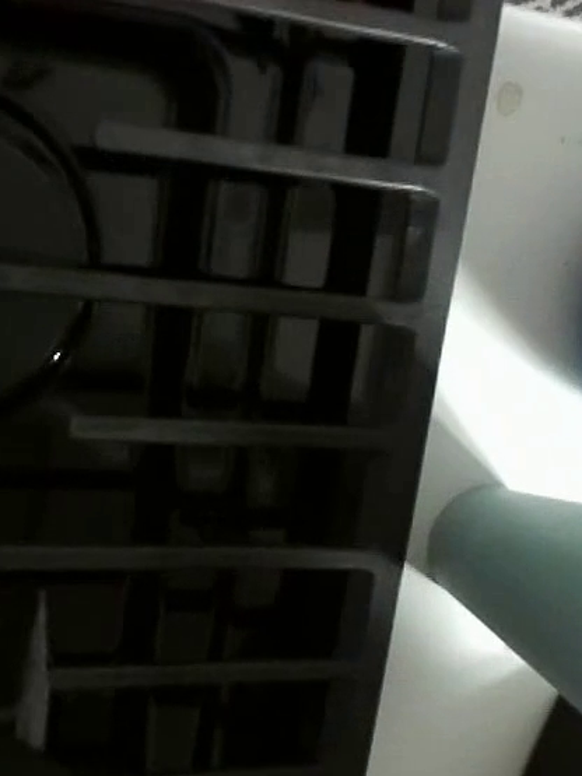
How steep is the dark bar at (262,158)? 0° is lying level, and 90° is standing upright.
4°

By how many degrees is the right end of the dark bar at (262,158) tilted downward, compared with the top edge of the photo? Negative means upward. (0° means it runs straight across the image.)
8

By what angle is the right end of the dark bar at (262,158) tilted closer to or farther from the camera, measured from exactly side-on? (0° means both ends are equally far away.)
27° farther

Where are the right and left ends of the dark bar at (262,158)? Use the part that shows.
(434,183) and (94,134)

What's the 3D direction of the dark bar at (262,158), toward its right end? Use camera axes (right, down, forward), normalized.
[0.87, 0.06, 0.48]

